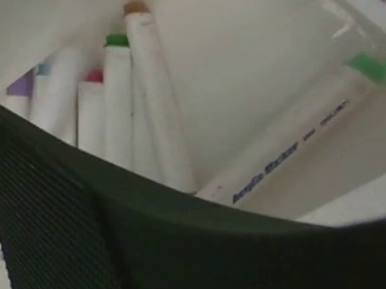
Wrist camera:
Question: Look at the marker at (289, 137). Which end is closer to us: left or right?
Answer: Right.

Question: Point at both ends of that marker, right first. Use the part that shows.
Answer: (379, 60) and (211, 206)

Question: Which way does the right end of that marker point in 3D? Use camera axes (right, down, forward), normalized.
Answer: (0.63, -0.71, -0.31)

